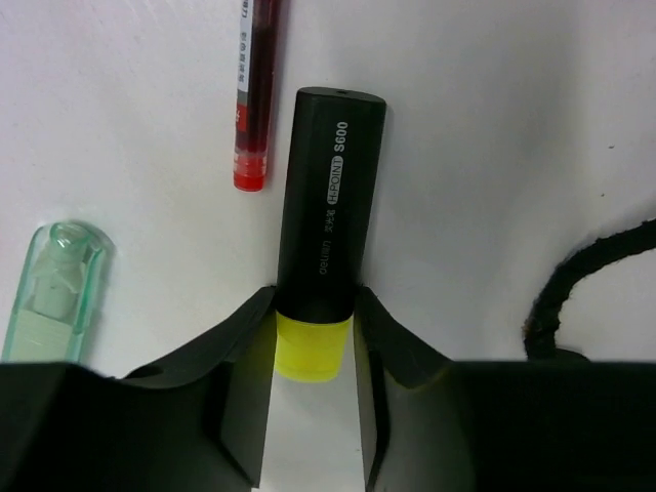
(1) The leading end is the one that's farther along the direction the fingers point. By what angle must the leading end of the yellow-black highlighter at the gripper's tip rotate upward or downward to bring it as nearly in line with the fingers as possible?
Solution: turn it 68° downward
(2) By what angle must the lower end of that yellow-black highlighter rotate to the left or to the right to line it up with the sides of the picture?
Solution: turn it 8° to the right
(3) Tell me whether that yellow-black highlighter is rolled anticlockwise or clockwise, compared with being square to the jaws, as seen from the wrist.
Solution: clockwise
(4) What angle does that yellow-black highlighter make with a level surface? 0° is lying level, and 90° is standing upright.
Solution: 5°
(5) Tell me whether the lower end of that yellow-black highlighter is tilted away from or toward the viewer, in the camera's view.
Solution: away from the viewer
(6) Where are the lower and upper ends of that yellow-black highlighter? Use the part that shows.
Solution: x=302, y=381 and x=343, y=90
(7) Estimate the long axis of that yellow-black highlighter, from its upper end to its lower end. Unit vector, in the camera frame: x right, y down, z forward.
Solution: (-0.13, 0.88, 0.46)
